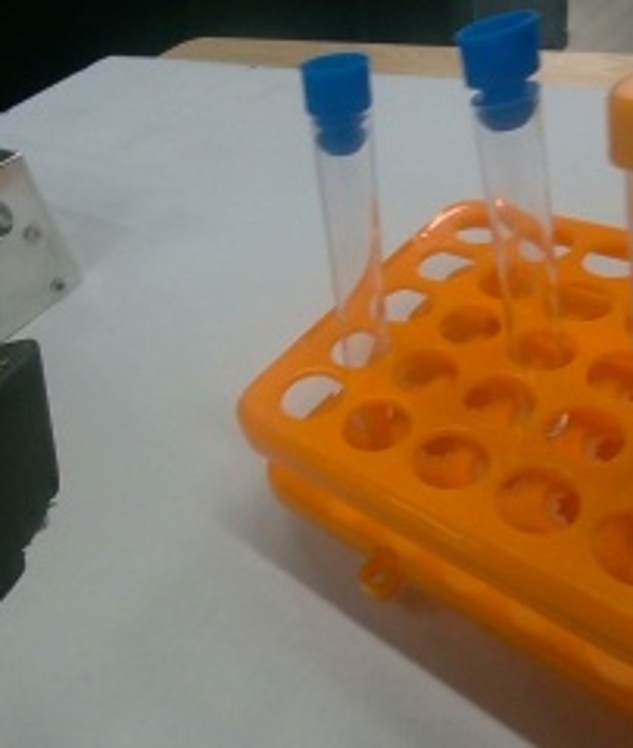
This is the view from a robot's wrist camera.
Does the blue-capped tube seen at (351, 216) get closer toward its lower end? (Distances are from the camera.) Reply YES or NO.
NO
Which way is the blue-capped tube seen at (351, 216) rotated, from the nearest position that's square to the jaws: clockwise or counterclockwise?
CCW.
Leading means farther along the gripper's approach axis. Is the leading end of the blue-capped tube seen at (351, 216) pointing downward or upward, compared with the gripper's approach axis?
Down.
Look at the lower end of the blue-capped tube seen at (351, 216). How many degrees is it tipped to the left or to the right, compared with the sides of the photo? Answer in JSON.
{"direction": "right", "degrees": 6}
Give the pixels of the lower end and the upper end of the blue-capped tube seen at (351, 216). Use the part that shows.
(367, 365) and (334, 53)
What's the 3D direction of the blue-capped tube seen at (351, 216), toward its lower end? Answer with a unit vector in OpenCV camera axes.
(0.13, 0.78, 0.61)
